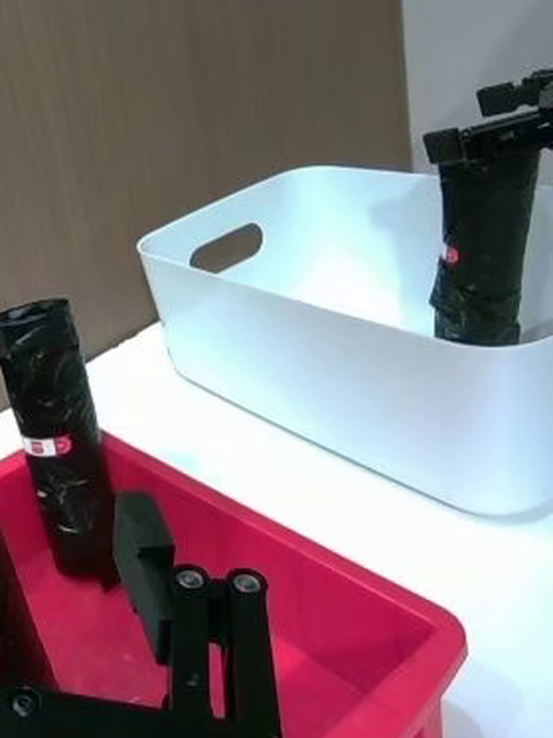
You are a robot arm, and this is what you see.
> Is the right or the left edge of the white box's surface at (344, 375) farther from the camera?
left
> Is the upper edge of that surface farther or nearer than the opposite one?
nearer
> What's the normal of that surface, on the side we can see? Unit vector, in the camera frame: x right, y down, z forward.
x=-0.69, y=0.48, z=-0.54
